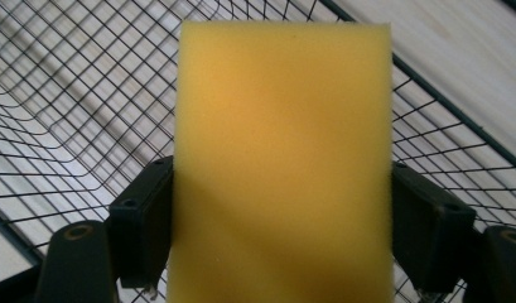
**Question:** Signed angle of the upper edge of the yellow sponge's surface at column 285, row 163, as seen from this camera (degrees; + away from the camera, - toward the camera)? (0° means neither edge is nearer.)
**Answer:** 0

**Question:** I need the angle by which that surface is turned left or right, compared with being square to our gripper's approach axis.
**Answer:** 0°

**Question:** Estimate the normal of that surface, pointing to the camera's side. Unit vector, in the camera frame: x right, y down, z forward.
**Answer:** [0.04, -0.04, -1.00]

